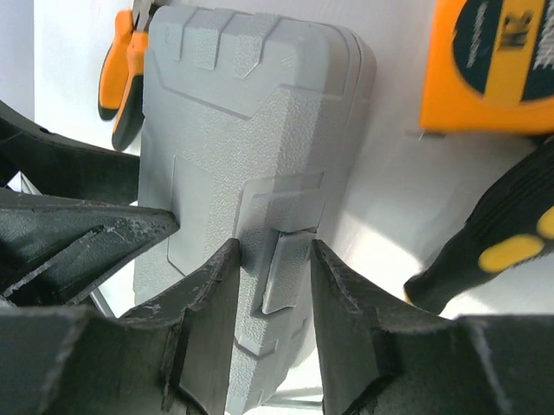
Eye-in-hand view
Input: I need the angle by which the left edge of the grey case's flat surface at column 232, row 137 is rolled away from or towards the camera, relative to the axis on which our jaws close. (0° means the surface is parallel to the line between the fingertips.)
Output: Away by 40°.
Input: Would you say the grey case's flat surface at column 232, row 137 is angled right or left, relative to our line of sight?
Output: Left.
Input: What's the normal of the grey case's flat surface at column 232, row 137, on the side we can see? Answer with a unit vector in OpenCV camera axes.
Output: [-0.64, 0.20, -0.74]
